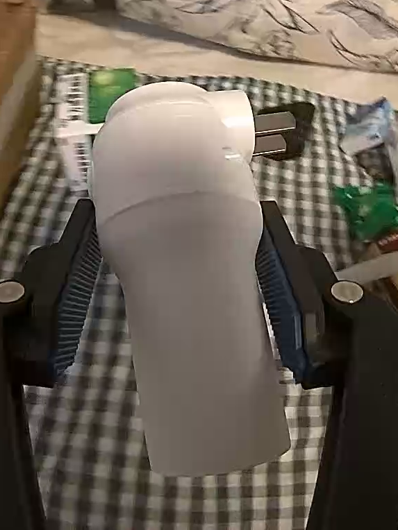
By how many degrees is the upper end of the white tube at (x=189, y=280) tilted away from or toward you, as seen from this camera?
away by 6 degrees
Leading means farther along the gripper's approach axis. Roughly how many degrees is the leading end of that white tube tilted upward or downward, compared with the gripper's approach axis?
up by 45 degrees
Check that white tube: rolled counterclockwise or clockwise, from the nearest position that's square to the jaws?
CCW
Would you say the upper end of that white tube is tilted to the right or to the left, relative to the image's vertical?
left
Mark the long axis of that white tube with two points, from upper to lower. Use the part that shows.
(x=152, y=84) and (x=229, y=471)
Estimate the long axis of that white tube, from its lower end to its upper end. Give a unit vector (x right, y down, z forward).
[-0.20, -0.97, 0.12]
